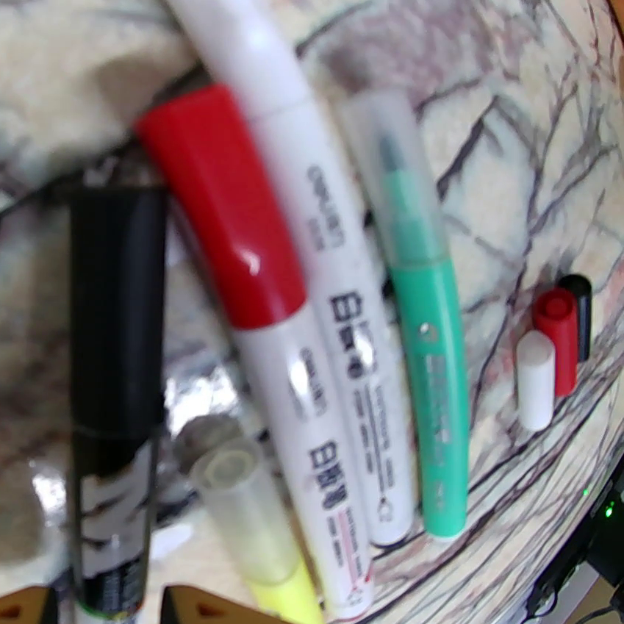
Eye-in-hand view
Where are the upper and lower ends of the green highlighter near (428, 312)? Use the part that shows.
(366, 93) and (441, 540)
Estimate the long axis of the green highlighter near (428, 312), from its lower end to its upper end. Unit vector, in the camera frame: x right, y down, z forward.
[-0.27, -0.86, -0.43]
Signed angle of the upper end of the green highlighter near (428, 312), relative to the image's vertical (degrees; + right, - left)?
-10
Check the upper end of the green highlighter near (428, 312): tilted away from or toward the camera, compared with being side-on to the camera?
toward the camera
